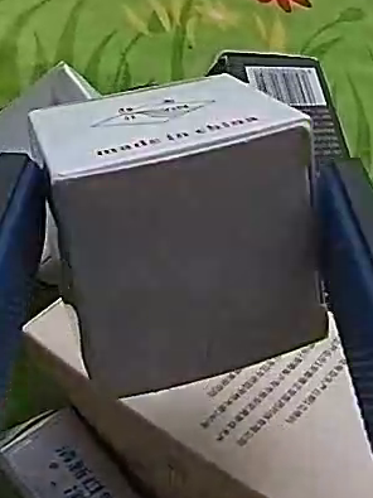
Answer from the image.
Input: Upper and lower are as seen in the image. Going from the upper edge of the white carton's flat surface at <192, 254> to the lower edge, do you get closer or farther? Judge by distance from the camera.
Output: Farther
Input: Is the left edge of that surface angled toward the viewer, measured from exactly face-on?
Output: Yes
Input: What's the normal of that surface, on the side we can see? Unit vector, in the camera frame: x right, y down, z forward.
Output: (0.19, 0.41, -0.89)
